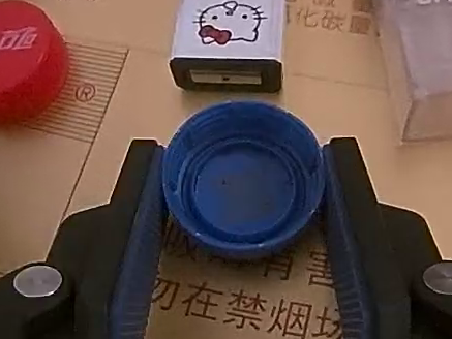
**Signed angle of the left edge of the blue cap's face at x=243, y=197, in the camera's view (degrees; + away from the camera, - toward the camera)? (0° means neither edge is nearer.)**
5

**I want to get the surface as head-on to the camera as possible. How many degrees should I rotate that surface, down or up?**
Turn it 8° down

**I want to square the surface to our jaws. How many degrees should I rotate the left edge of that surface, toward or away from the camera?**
Turn it 5° toward the camera

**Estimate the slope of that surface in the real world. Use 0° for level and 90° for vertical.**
15°

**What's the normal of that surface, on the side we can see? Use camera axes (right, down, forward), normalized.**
(-0.11, -0.18, -0.98)

